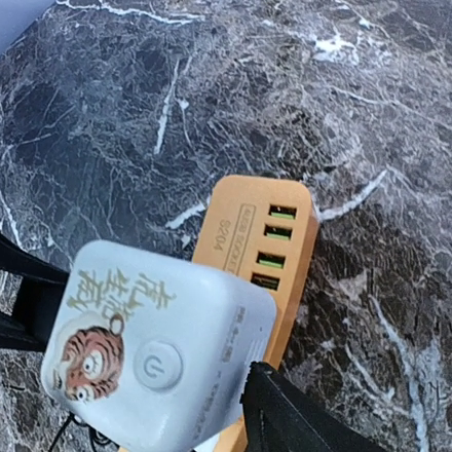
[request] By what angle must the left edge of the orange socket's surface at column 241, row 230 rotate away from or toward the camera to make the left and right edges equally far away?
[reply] turn it toward the camera by 16°
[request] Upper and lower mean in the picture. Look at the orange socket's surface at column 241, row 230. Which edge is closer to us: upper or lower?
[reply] lower
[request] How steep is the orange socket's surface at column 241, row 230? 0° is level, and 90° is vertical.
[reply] 1°
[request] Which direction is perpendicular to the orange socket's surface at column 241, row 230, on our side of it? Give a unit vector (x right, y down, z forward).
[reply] (-0.30, -0.31, -0.90)
